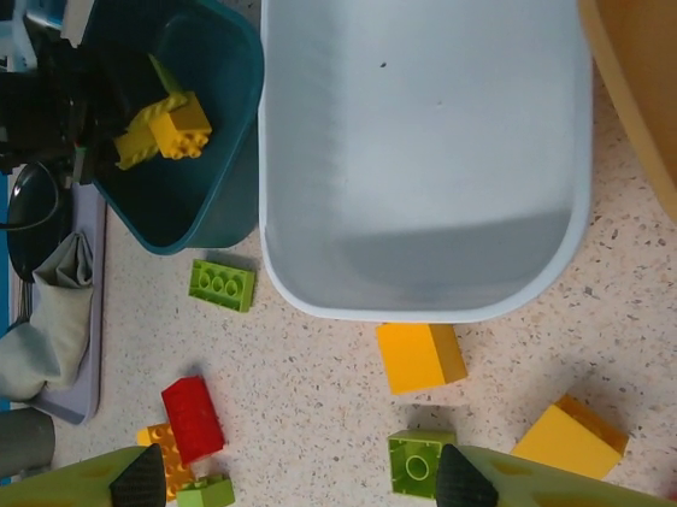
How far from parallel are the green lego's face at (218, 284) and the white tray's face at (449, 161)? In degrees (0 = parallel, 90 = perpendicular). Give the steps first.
Normal (right, down, forward): x=-0.55, y=-0.06, z=-0.83
Other normal: x=-0.56, y=-0.09, z=-0.83
Result: 2°
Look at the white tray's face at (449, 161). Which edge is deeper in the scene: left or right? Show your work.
Normal (right, down, forward): x=-0.56, y=-0.09, z=-0.83
Result: left
